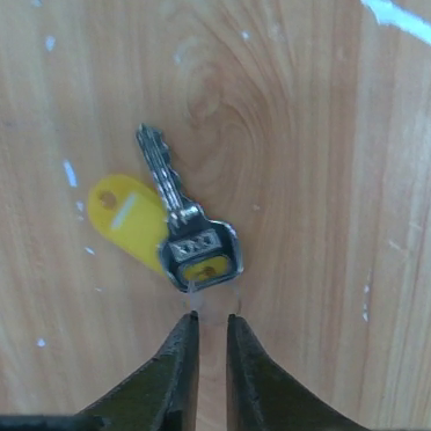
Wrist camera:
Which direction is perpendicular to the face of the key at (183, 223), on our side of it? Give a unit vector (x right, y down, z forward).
(-0.11, 0.22, -0.97)

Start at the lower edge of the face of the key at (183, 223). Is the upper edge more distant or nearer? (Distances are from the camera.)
Nearer

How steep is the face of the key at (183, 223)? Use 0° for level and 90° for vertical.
8°

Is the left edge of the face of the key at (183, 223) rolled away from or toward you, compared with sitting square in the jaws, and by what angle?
Away by 6°

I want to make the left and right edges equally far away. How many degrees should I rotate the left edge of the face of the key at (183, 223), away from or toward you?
Turn it toward me by 10°

